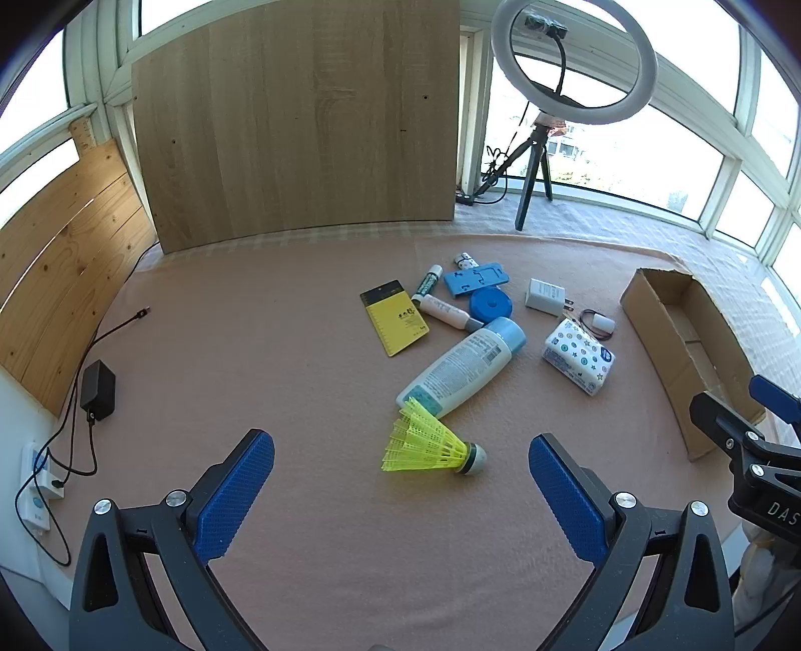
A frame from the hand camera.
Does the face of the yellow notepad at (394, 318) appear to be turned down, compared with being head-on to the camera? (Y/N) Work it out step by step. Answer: Normal (right, down, forward): [-0.19, -0.59, -0.78]
Result: N
